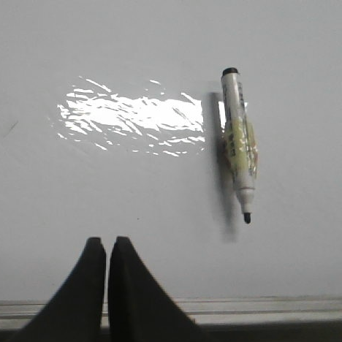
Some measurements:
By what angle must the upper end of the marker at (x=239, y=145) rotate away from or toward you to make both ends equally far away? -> turn it toward me by 15 degrees
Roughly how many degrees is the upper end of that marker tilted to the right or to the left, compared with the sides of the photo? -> left by 7 degrees
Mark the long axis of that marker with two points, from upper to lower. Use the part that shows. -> (x=231, y=67) and (x=249, y=223)
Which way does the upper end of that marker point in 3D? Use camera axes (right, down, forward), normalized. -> [-0.06, -0.98, 0.20]
